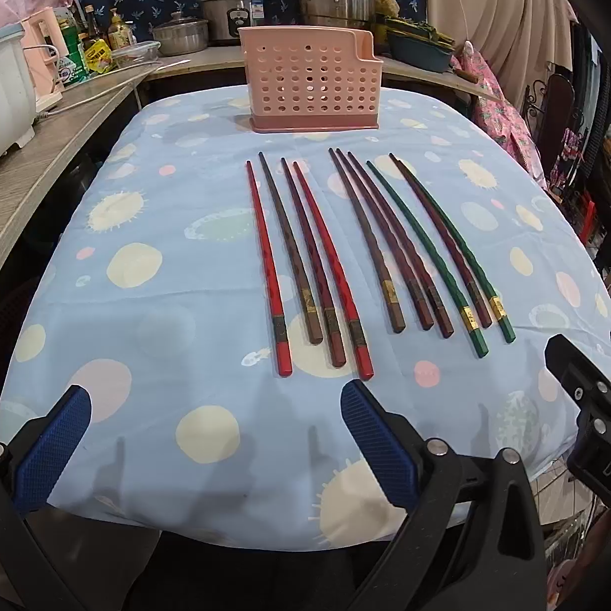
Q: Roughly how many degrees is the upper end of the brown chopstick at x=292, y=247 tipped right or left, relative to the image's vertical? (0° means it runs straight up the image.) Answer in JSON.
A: {"direction": "left", "degrees": 17}
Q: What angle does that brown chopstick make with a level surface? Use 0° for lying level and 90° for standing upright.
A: 1 deg
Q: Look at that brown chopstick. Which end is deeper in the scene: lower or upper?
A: Upper
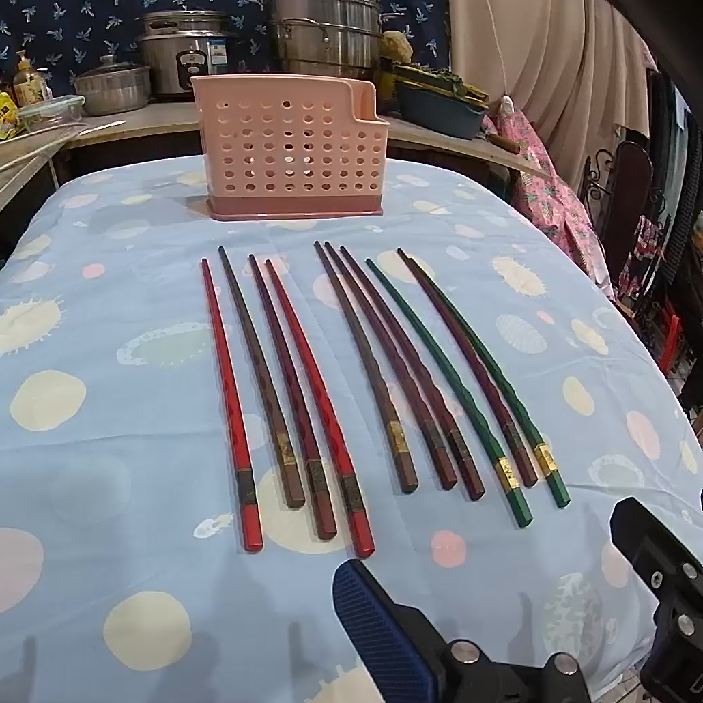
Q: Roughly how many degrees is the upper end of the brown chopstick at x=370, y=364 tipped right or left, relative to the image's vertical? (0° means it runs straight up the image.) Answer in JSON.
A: {"direction": "left", "degrees": 21}
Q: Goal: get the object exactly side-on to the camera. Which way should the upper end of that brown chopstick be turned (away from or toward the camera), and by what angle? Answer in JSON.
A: {"turn": "toward", "degrees": 49}
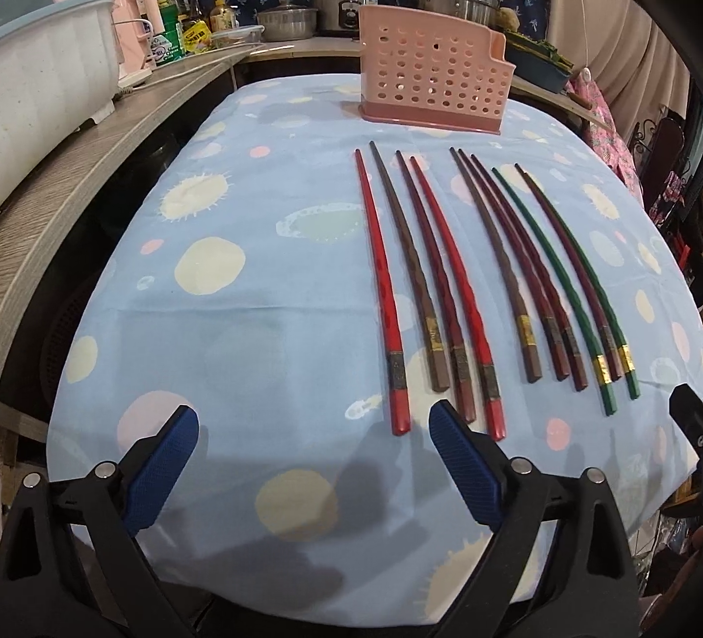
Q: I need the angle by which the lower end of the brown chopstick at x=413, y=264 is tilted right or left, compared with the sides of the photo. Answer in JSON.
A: {"direction": "right", "degrees": 16}
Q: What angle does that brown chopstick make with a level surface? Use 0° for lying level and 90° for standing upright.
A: 0 deg
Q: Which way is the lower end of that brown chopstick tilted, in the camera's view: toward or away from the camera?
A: Toward
